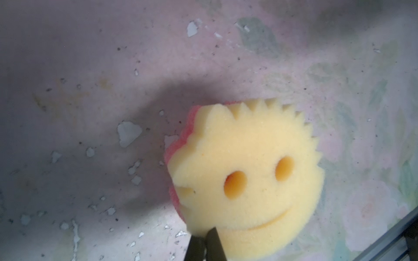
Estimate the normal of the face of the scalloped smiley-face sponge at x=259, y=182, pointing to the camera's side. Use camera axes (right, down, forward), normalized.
(0.34, 0.03, -0.94)
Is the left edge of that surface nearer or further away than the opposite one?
Nearer.
